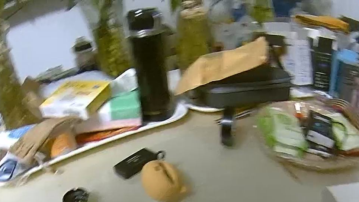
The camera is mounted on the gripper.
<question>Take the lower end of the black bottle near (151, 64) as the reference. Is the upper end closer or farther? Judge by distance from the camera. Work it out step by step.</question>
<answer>Ends: upper (140, 8); lower (160, 122)
Axis, lower to upper (right, down, forward): [-0.08, -0.91, -0.40]
Result: closer</answer>
